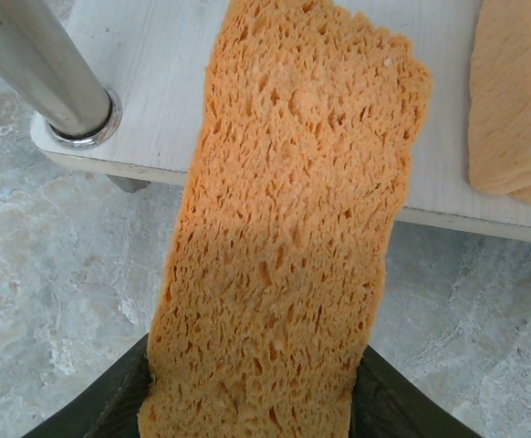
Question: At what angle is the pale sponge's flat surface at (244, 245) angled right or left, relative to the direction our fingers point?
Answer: Left by 3°.

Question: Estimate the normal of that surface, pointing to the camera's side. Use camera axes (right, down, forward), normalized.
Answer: [0.00, -0.01, -1.00]

